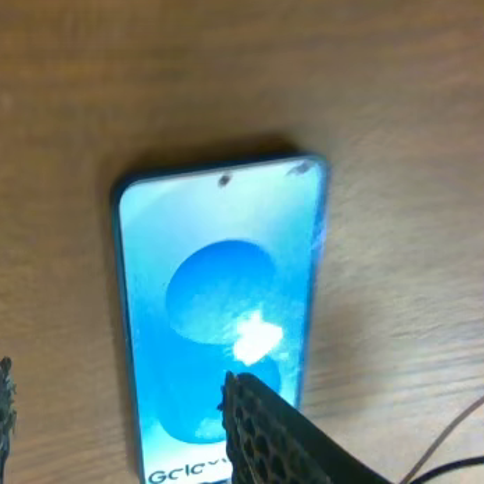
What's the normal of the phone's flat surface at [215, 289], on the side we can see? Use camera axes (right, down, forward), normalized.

[0.40, 0.45, -0.80]

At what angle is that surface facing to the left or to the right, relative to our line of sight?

25° right

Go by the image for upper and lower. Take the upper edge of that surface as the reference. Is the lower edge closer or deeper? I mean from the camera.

deeper

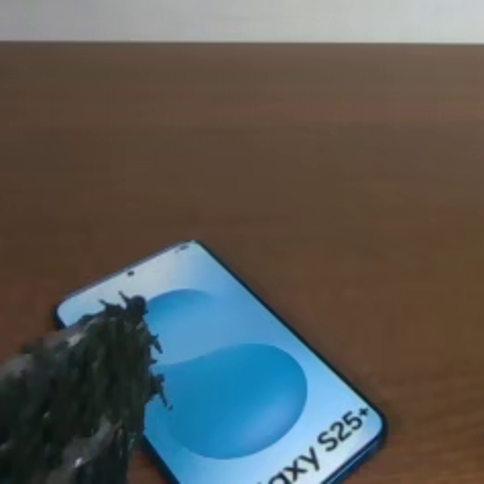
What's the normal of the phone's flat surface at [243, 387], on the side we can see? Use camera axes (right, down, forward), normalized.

[-0.10, -0.75, -0.66]

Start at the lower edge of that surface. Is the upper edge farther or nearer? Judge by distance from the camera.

farther

